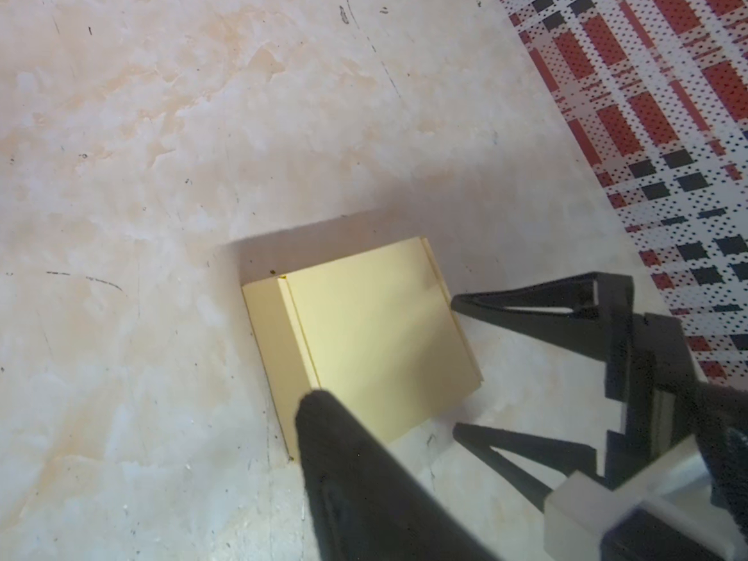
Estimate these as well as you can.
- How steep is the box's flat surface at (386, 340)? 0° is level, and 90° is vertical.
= 1 degree
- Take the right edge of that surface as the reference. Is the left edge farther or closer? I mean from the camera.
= closer
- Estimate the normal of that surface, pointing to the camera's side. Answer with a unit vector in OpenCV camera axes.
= x=0.75, y=-0.18, z=-0.64
